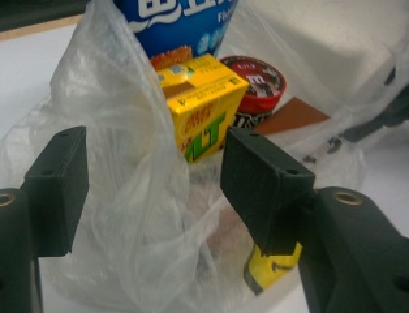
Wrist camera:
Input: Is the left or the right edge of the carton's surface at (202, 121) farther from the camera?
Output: right
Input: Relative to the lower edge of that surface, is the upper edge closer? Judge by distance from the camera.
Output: yes
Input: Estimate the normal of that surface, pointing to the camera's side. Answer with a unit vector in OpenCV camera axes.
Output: [0.66, 0.66, -0.35]
